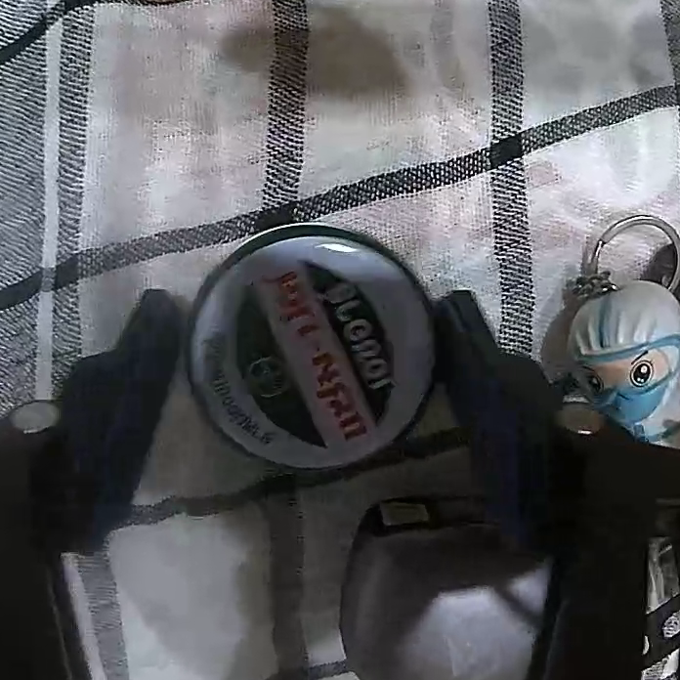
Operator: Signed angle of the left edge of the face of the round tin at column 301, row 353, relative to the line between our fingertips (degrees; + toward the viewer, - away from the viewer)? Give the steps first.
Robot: Normal (right, down, forward): (0.06, 0.19, -0.98)
Line between the fingertips: (1.00, -0.01, 0.07)
Result: 0
